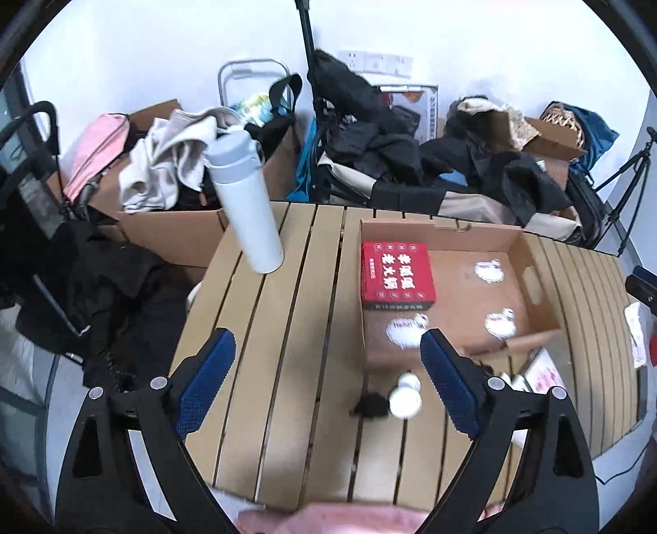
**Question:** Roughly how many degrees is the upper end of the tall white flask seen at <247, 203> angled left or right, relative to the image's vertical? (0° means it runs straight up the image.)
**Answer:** left by 16°

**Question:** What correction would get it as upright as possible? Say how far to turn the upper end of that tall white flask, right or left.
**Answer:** turn it left by 2°

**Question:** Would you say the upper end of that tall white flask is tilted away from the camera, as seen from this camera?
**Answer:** no

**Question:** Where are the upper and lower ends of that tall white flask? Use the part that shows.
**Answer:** <229, 132> and <269, 272>

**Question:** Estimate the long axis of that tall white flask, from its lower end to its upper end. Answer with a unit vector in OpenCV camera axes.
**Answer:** x=0.00, y=-0.58, z=-0.82

